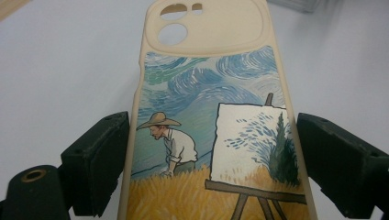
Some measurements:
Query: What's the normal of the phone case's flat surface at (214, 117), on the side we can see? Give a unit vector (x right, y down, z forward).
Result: x=-0.02, y=-0.43, z=-0.90
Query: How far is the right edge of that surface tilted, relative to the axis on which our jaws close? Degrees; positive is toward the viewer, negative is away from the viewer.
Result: 1
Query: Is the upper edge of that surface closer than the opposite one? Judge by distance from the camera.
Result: no
